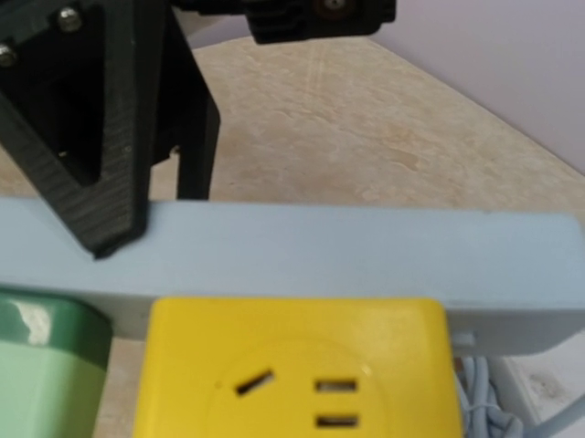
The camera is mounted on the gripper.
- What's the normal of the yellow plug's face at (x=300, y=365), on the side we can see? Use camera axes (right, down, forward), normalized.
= x=0.00, y=-0.59, z=-0.81
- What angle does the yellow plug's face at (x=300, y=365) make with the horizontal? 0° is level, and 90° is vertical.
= 10°
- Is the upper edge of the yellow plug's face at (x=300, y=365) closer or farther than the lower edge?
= farther
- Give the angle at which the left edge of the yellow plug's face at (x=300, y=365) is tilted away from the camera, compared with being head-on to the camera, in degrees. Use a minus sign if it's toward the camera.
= -1
